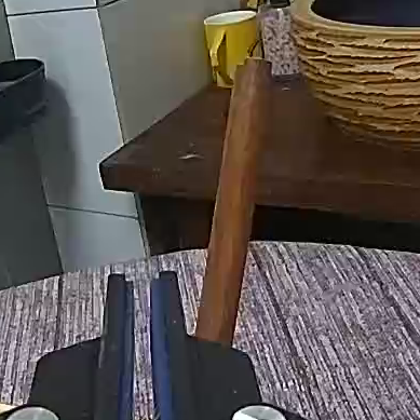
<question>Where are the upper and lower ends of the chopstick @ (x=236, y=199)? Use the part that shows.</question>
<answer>(x=253, y=53) and (x=214, y=343)</answer>
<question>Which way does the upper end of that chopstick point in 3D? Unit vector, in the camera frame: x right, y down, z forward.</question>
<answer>[0.13, -0.98, -0.14]</answer>
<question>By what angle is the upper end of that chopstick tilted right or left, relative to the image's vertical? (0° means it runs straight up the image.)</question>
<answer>Right by 8°</answer>
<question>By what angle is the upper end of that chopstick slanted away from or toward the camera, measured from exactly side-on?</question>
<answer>Toward by 7°</answer>
